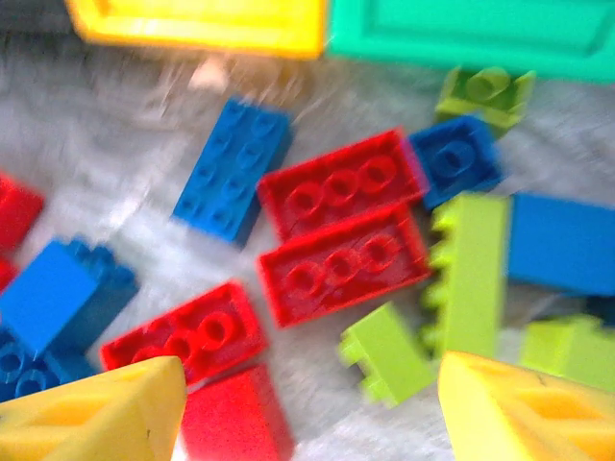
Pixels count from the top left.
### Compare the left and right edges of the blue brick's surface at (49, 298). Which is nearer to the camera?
Right.

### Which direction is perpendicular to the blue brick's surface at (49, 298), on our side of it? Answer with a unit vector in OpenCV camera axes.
(-0.11, -0.17, -0.98)

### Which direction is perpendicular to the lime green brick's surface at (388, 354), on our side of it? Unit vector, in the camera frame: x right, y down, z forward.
(-0.09, -0.19, -0.98)

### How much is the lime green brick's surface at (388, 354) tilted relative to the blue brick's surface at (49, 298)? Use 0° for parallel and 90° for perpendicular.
1°.

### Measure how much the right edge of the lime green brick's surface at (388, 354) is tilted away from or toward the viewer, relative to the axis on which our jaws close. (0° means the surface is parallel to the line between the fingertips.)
5° toward.

